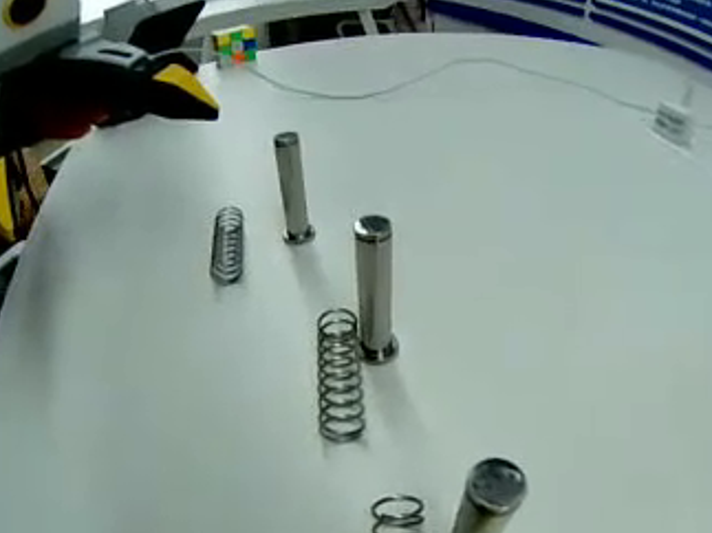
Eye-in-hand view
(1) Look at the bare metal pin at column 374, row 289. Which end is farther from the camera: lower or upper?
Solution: the lower end
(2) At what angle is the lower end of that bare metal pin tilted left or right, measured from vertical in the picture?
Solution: right by 1 degree
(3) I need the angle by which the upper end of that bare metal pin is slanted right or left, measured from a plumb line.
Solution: 0 degrees
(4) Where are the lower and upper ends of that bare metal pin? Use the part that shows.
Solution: column 376, row 362 and column 373, row 216
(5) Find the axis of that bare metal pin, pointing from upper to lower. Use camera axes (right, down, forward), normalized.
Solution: x=0.05, y=0.77, z=0.63
